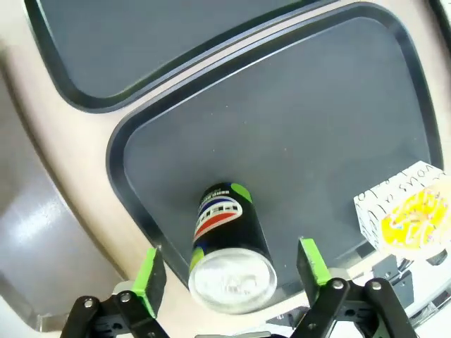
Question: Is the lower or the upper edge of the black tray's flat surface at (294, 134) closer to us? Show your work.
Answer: Normal (right, down, forward): [0.03, 0.29, -0.96]
Result: The upper edge

